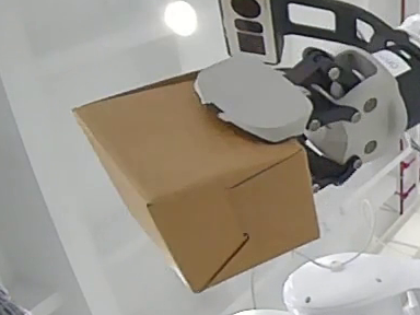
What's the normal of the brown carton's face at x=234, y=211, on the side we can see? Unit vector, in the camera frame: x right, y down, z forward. (0.40, 0.59, -0.70)
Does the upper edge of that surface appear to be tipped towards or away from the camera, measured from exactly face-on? Towards
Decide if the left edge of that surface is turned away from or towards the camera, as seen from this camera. Towards
